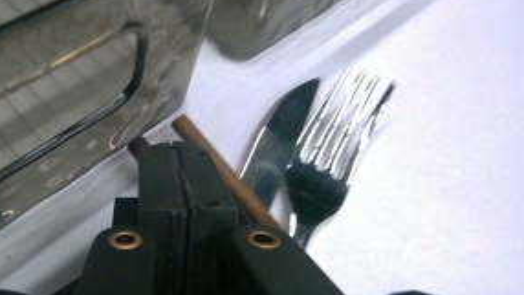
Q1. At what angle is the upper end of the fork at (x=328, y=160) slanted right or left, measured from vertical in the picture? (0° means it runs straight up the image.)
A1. right by 23 degrees

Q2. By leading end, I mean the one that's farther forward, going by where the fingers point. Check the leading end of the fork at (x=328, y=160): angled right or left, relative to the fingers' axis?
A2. right

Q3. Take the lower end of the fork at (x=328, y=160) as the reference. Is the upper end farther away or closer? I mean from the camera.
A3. farther away

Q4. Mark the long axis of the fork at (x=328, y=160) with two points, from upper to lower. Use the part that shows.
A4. (x=364, y=72) and (x=293, y=242)

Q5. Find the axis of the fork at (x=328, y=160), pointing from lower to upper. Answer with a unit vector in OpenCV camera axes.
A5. (0.36, -0.68, 0.64)

